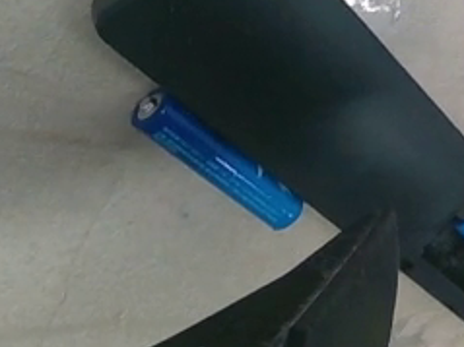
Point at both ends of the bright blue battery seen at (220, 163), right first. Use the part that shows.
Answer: (295, 221) and (140, 102)
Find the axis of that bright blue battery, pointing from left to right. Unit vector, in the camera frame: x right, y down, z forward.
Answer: (0.69, 0.56, 0.45)
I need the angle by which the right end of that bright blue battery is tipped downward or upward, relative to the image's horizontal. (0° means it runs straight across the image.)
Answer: 37 deg downward
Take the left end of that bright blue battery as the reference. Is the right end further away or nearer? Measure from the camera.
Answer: Further away
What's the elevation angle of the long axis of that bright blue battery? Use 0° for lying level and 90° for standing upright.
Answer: 4 deg
